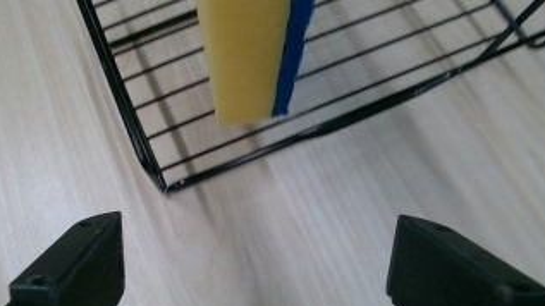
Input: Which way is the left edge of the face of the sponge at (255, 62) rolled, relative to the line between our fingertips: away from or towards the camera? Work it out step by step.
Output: Normal (right, down, forward): x=0.19, y=0.90, z=-0.39
Line between the fingertips: x=0.99, y=0.02, z=0.14
Result: towards
